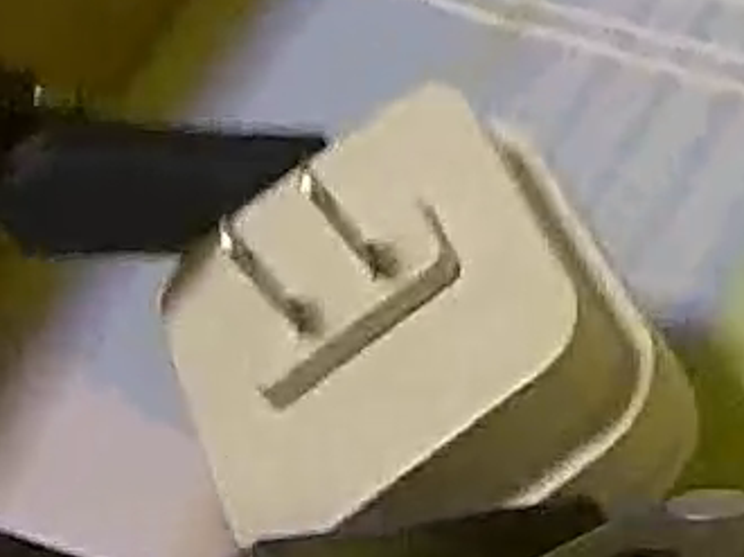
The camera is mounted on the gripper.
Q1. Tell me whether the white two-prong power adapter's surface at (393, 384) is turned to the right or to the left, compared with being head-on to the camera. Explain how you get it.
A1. Normal (right, down, forward): x=-0.49, y=-0.50, z=-0.71
Result: left

